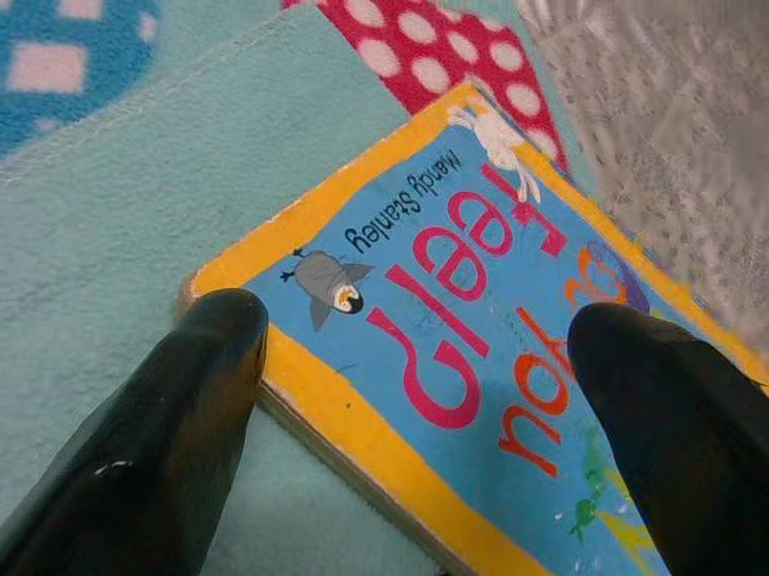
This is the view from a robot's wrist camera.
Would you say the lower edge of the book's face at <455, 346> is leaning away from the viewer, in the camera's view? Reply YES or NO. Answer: NO
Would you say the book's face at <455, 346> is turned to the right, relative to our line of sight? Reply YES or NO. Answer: YES
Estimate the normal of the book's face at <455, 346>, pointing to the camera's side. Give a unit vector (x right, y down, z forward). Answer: x=0.44, y=-0.45, z=-0.78
